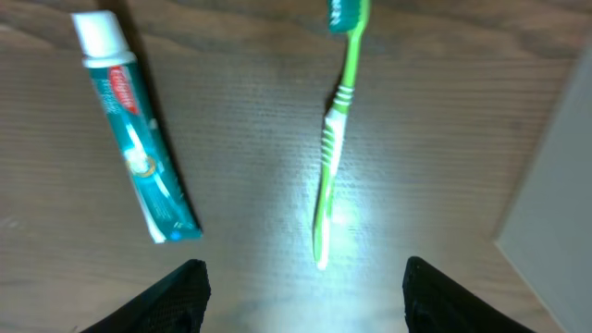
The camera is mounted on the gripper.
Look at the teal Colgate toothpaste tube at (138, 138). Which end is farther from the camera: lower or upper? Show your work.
Ends: lower (177, 245); upper (94, 11)
Axis, upper to lower (right, down, forward): x=0.06, y=0.86, z=0.51
Result: the lower end
